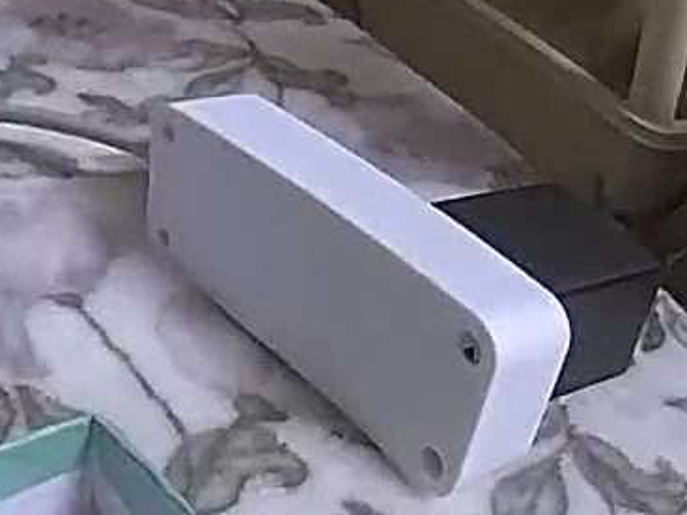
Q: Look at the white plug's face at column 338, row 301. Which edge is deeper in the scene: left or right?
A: The left edge.
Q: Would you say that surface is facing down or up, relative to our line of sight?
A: Down.
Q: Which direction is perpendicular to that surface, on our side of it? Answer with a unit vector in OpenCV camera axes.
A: [-0.70, 0.20, -0.69]
